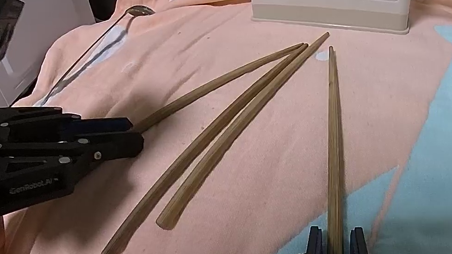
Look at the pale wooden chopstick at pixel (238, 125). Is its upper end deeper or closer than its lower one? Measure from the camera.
Deeper.
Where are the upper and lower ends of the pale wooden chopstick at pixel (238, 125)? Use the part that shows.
(327, 32) and (160, 227)
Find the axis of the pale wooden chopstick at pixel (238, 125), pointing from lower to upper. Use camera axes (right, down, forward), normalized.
(0.57, -0.64, 0.51)
